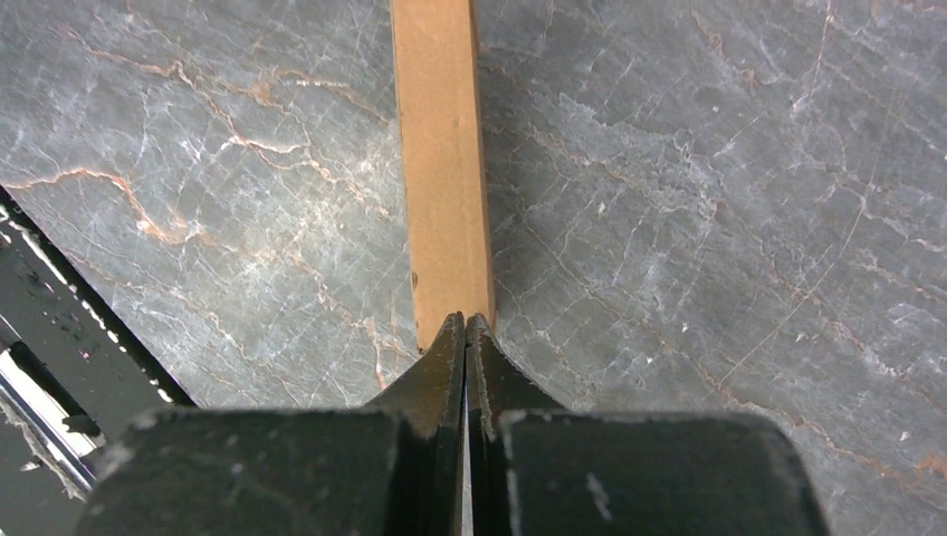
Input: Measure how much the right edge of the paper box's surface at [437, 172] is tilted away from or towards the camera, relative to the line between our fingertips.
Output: towards by 10°
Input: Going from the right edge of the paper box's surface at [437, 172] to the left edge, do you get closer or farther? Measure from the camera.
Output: farther
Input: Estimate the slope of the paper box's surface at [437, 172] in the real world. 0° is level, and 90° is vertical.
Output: 9°
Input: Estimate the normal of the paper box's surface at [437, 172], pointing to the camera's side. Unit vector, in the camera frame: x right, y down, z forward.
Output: x=-0.17, y=0.04, z=-0.98
